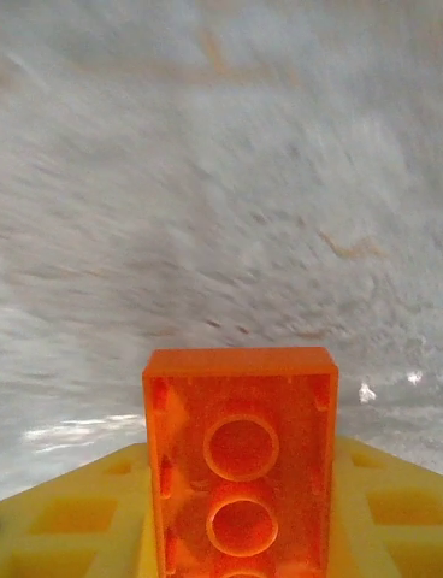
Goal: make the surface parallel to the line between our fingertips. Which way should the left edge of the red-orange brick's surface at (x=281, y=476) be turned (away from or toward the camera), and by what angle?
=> 0 degrees
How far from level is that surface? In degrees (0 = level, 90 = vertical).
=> 6 degrees
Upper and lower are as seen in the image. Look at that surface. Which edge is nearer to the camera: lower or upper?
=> The upper edge
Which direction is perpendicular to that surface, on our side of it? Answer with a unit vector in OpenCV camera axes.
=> x=-0.04, y=0.11, z=-0.99
